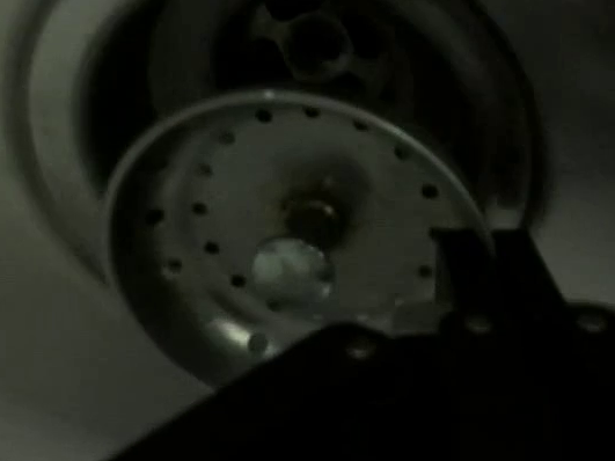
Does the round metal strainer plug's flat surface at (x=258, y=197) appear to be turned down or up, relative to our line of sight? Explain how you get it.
Normal (right, down, forward): x=-0.19, y=0.52, z=-0.83
Result: down
